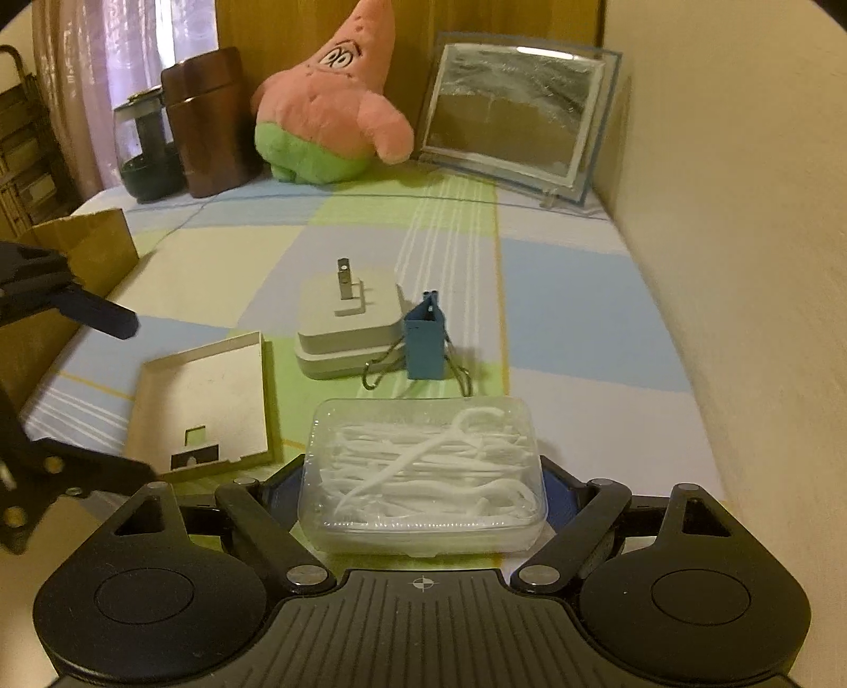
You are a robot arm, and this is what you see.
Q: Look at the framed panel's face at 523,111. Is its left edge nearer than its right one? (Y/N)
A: N
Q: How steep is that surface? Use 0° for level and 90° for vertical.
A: 74 degrees
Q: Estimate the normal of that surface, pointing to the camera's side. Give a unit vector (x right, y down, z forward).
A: (-0.60, 0.32, -0.73)
